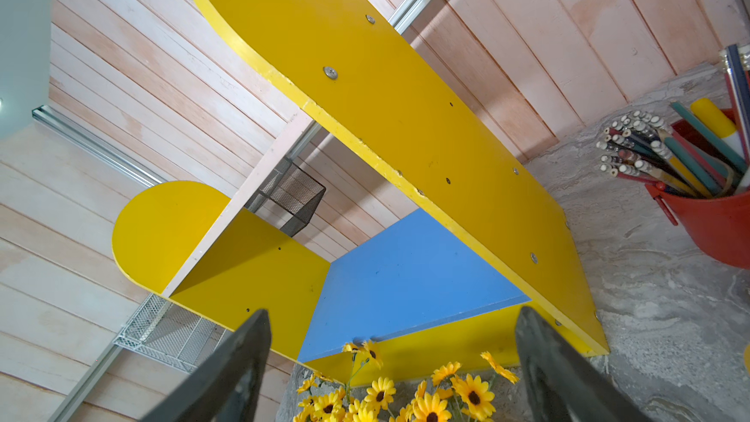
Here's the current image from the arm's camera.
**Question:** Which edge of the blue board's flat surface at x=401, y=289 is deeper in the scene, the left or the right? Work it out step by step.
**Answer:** Normal (right, down, forward): [-0.75, -0.54, -0.38]
Result: the left edge

